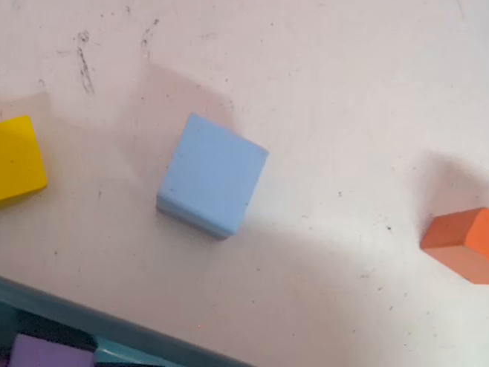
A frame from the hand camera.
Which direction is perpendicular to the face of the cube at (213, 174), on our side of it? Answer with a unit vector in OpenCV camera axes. (0.19, -0.14, -0.97)
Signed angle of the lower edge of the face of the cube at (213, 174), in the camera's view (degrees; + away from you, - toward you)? -9
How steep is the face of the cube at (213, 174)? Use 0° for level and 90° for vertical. 2 deg
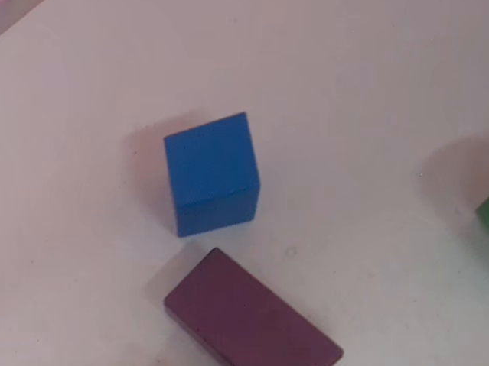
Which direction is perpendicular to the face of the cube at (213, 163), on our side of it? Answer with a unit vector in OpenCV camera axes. (0.03, -0.44, -0.90)
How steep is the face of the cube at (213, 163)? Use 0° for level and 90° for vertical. 1 deg
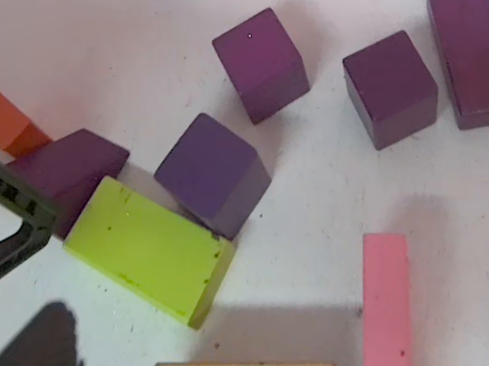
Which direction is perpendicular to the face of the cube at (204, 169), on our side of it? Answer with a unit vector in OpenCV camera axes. (-0.20, -0.29, -0.93)
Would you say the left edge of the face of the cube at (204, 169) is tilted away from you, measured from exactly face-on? yep
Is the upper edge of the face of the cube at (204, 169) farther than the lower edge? yep
